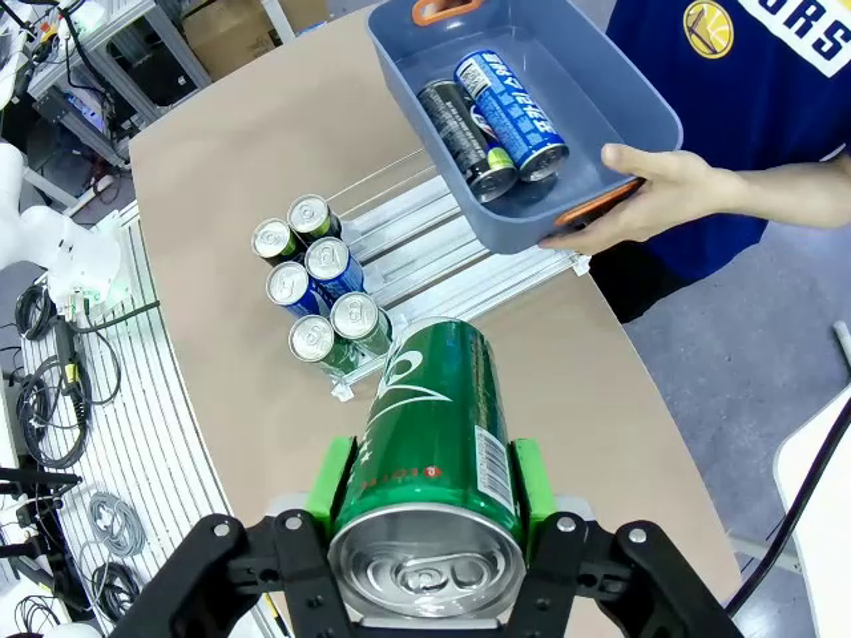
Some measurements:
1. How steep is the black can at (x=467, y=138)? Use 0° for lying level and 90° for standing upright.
1 degree
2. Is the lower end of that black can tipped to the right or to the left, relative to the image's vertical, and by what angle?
33 degrees to the right
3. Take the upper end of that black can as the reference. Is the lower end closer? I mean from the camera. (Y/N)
Y
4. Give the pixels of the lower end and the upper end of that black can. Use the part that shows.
(x=502, y=194) and (x=430, y=83)
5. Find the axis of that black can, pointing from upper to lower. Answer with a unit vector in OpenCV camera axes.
x=0.41, y=0.87, z=-0.28
